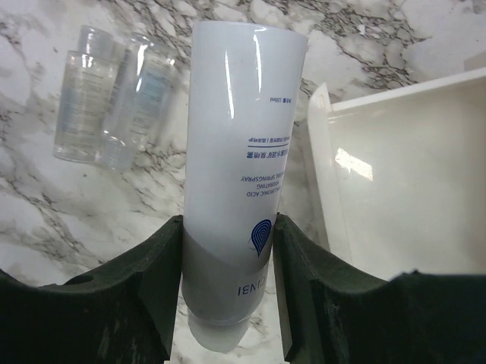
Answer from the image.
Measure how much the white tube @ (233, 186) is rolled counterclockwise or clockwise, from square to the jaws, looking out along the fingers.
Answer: 9 degrees CW
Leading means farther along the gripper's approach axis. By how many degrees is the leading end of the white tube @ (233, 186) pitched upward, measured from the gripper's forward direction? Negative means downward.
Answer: 62
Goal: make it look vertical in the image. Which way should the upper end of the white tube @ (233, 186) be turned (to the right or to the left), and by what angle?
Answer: turn it 6 degrees left
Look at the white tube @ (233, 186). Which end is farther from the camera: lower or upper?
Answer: lower
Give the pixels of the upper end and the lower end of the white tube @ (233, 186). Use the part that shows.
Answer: (251, 24) and (214, 350)
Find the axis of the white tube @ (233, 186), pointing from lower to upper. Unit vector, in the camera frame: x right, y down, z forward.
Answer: x=0.11, y=-0.93, z=-0.36
